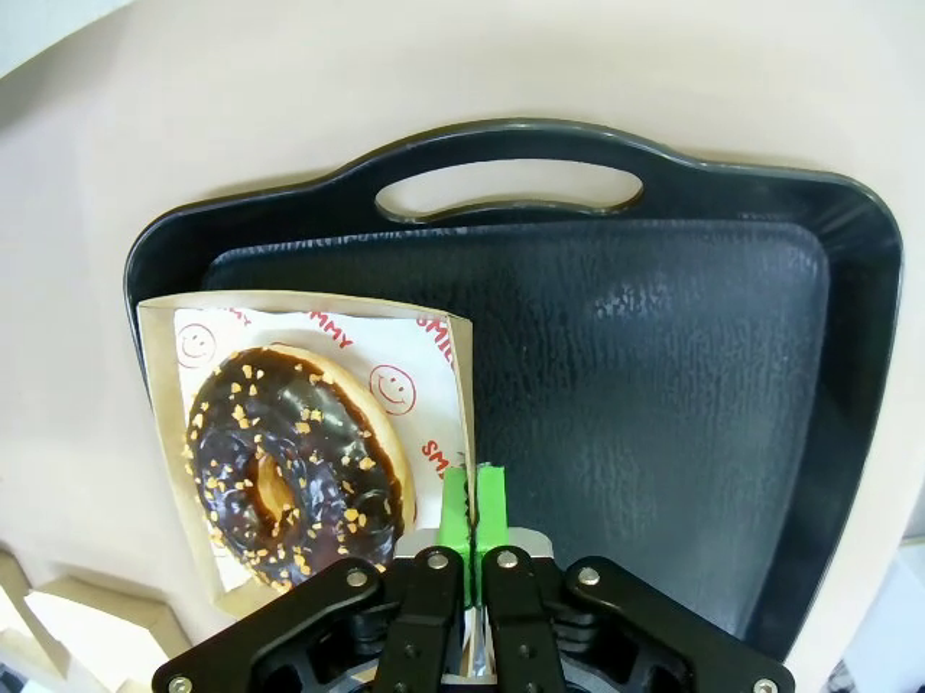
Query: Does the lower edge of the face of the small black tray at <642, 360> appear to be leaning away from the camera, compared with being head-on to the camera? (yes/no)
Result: Yes
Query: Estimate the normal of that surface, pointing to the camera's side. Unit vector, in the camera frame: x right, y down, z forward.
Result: x=-0.09, y=0.32, z=-0.94
